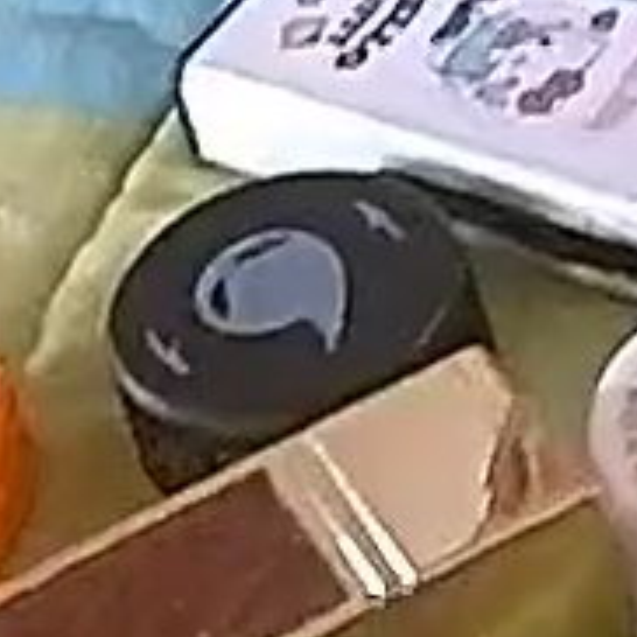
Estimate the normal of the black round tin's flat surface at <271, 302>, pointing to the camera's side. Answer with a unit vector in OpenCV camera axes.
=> [-0.24, -0.69, -0.69]
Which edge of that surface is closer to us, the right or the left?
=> right
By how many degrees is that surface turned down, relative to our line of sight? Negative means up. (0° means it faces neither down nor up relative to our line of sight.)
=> -46
